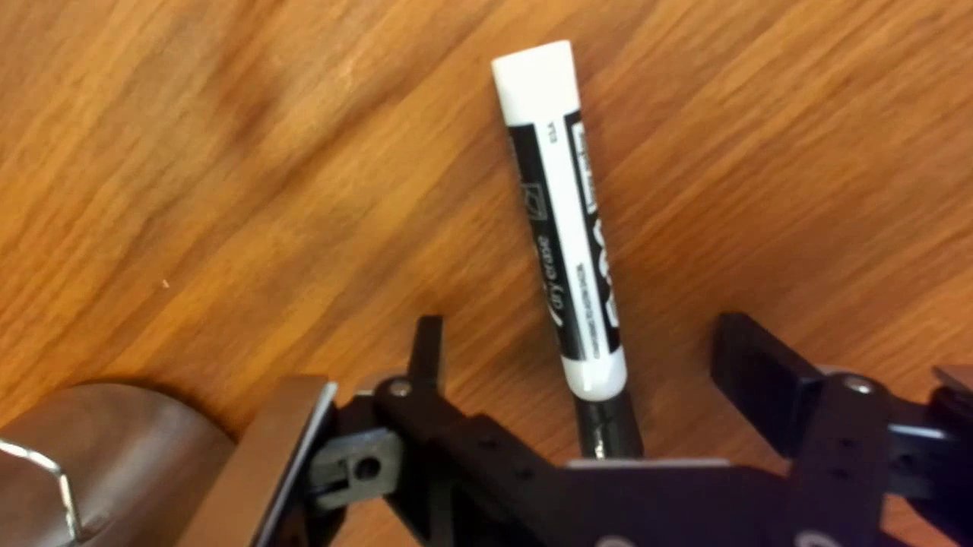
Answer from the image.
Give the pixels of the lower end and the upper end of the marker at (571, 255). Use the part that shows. (617, 460) and (525, 50)
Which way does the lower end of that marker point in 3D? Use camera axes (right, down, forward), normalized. [0.26, 0.92, 0.30]
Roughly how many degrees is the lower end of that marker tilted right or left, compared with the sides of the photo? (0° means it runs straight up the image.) right by 13 degrees
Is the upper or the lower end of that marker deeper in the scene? lower
